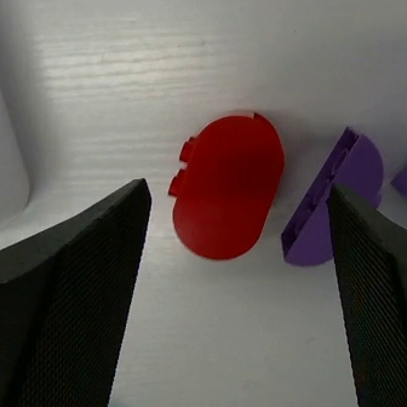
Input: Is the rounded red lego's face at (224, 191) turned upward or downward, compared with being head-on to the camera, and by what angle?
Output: 16 deg down
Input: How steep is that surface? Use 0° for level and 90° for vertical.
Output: 1 deg
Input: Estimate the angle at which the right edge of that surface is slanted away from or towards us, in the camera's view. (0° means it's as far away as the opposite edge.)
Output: 5 deg towards
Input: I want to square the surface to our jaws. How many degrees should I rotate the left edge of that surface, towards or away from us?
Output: Turn it 1 deg towards us
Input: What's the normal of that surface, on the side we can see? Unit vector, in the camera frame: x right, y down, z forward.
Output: [-0.13, 0.30, -0.95]
